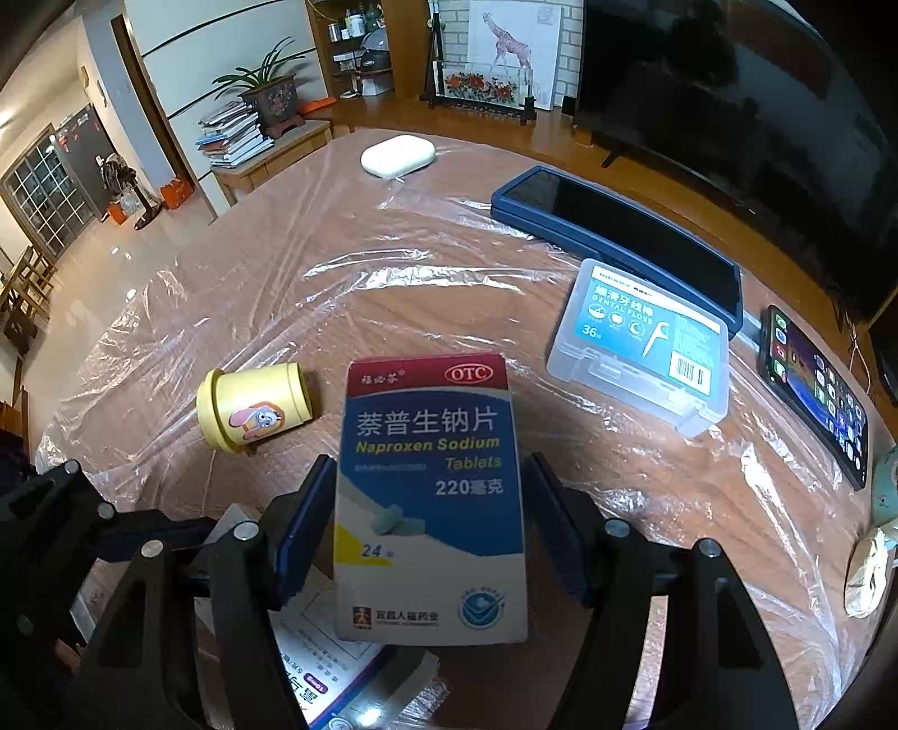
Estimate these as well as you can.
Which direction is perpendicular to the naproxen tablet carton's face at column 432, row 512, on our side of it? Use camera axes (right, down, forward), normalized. [-0.02, -0.52, -0.86]
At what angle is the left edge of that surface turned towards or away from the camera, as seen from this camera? away from the camera by 3°
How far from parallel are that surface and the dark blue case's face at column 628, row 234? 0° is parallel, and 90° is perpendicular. 1°
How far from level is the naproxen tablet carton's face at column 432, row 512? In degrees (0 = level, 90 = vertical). 2°
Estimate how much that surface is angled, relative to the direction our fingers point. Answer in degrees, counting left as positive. 4
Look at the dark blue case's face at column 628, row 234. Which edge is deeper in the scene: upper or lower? the upper edge
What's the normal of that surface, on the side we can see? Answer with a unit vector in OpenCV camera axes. [-0.01, -0.54, -0.84]
